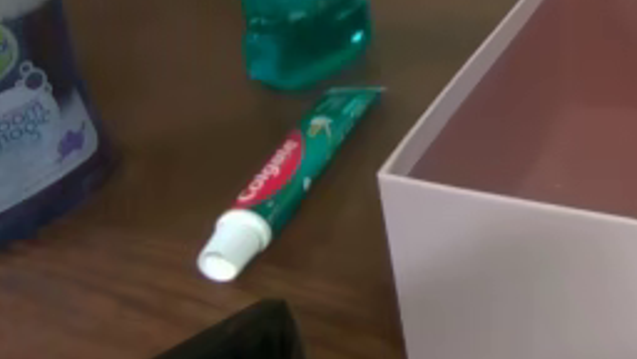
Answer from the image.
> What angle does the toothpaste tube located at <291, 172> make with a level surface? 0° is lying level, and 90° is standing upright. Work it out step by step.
Ends: upper <366, 77>; lower <208, 277>
Axis, lower to upper (right, down, forward): (0.38, -0.57, 0.73)
Up: (-0.17, -0.79, -0.58)
Result: 2 degrees
